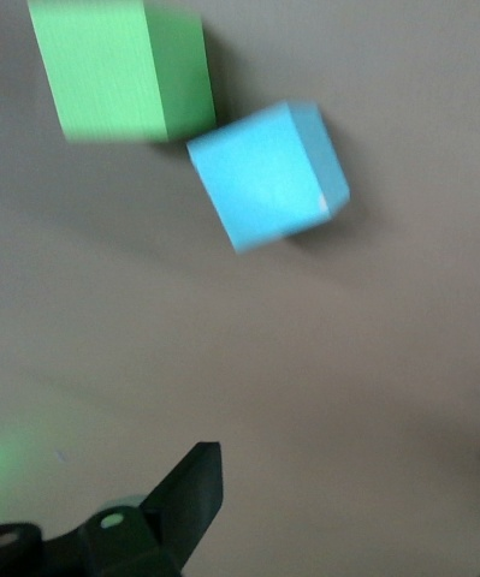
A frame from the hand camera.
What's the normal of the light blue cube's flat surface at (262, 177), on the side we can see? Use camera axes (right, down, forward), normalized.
[-0.38, 0.36, -0.85]
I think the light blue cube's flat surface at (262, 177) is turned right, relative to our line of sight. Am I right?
No
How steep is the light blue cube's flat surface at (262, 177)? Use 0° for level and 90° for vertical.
1°
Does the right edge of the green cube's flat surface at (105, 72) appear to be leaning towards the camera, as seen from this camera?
Yes
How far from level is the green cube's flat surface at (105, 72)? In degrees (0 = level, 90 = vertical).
1°
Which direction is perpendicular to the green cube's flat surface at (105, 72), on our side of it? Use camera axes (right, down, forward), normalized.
[-0.38, 0.37, -0.85]
